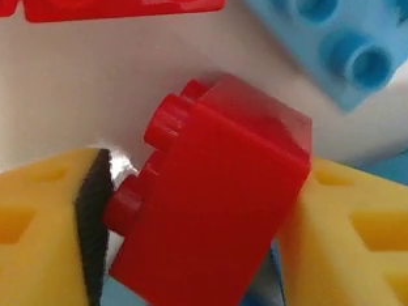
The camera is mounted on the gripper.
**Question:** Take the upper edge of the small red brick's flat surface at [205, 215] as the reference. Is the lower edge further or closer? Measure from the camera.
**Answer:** Further.

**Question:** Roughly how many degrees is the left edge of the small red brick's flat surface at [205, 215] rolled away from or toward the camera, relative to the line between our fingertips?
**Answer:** 7° away.

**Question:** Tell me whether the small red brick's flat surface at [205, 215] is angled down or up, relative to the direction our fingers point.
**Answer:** Up.

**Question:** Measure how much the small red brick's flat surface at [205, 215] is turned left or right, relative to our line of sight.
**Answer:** 6° left.

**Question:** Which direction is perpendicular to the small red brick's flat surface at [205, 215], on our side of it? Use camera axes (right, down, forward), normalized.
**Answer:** [-0.10, 0.38, -0.92]

